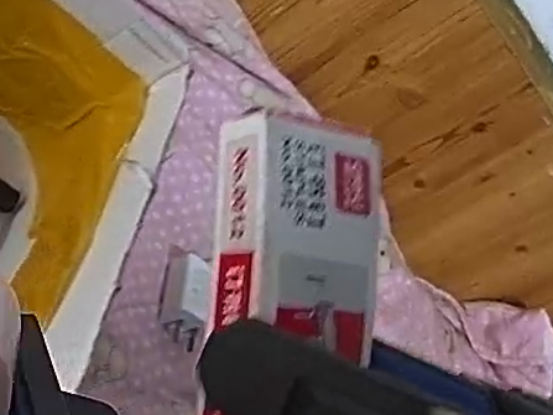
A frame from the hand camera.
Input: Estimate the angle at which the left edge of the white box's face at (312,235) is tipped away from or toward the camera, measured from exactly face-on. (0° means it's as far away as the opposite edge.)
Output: 46° toward the camera
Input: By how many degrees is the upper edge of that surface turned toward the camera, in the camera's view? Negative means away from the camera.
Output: -6
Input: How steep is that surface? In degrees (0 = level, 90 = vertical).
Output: 21°
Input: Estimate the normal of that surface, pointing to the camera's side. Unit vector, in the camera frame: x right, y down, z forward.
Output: (0.68, -0.11, -0.73)
